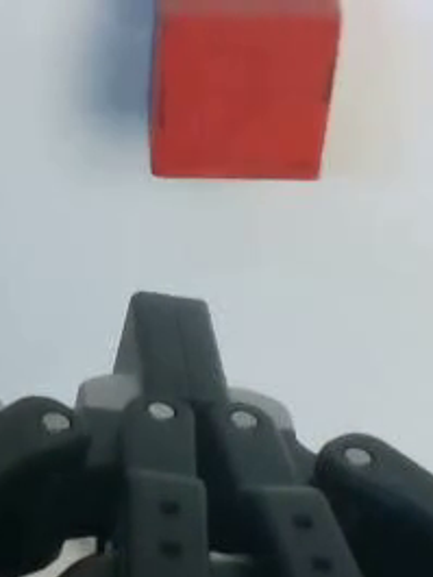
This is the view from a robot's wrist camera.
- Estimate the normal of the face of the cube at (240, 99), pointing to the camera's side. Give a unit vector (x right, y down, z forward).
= [-0.03, 0.60, -0.80]
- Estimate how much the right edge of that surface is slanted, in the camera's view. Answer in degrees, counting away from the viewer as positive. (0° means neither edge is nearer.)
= -1
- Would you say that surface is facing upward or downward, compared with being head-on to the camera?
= Down.
